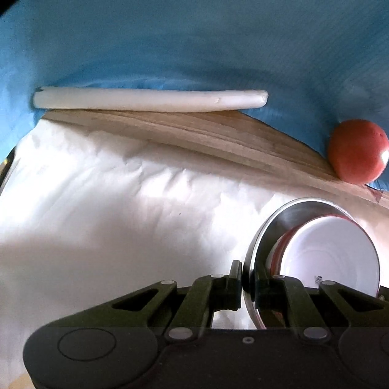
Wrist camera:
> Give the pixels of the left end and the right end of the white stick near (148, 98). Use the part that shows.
(33, 106) and (265, 111)
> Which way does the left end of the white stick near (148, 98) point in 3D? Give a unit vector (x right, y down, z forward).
[-0.99, -0.01, -0.15]
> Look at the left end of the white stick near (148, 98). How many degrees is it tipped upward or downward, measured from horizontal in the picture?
1° upward
